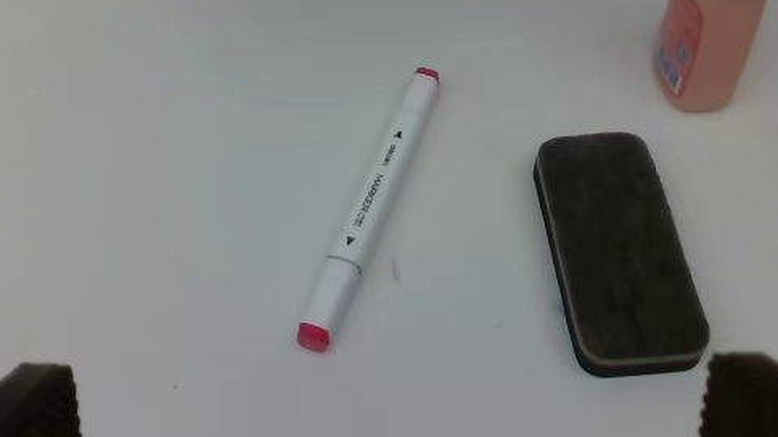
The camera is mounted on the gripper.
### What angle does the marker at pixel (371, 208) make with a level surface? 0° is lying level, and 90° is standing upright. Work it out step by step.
Ends: lower (307, 348); upper (434, 70)
Axis, upper to lower (right, down, forward): [-0.35, 0.79, -0.51]
Up: [0.00, -0.54, -0.84]
Result: 1 degree

